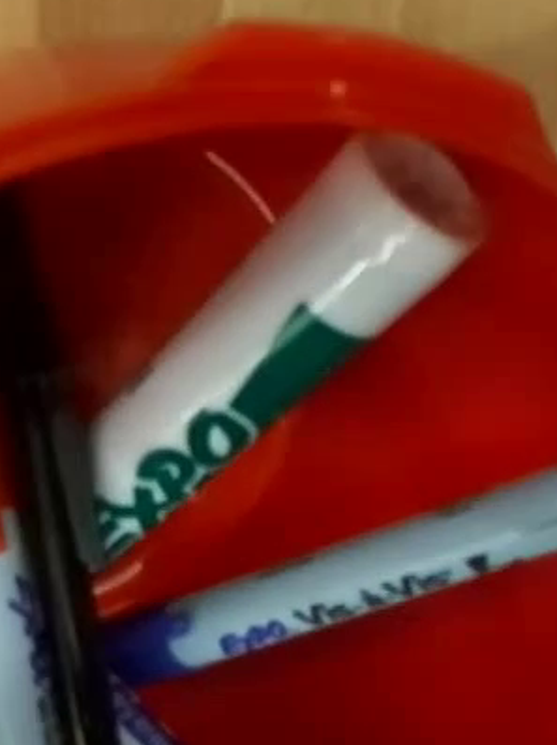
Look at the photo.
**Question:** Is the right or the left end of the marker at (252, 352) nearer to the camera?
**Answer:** The right end

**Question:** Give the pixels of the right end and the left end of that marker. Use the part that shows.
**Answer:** (446, 159) and (76, 527)

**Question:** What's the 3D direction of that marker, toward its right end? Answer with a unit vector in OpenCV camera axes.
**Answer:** x=0.63, y=-0.60, z=-0.49

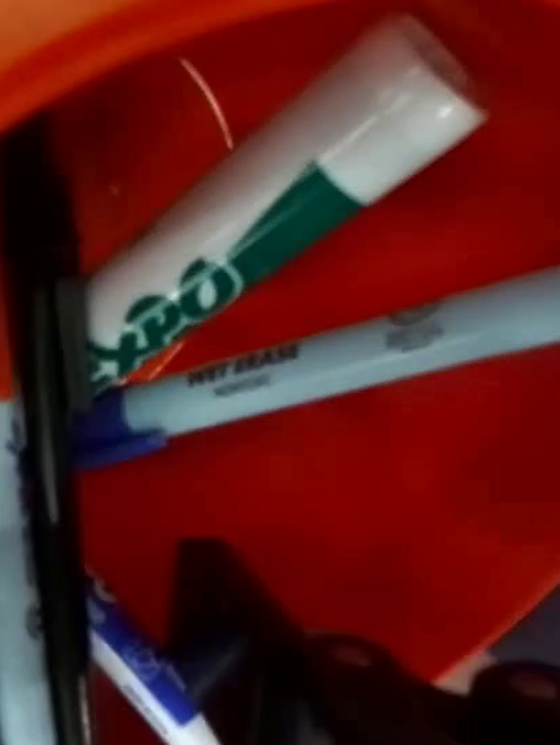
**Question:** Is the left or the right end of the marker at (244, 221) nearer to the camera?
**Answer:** The right end

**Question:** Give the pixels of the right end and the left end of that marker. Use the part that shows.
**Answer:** (452, 58) and (70, 358)

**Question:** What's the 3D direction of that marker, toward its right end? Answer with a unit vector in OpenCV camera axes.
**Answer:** x=0.79, y=-0.56, z=-0.24

